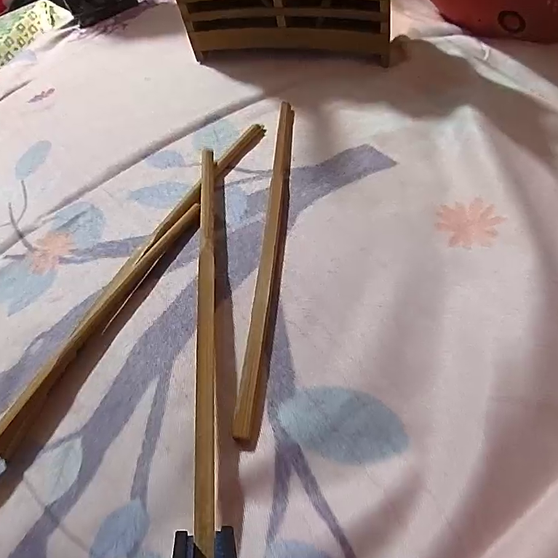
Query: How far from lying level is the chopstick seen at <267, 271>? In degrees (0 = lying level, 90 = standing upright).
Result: 0 degrees.
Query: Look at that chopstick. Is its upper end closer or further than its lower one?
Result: Further.
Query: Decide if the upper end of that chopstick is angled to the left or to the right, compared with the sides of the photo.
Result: Right.
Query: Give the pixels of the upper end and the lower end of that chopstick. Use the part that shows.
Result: <289, 102> and <240, 441>
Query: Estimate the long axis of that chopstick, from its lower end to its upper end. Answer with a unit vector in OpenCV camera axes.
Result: [0.11, -0.80, 0.59]
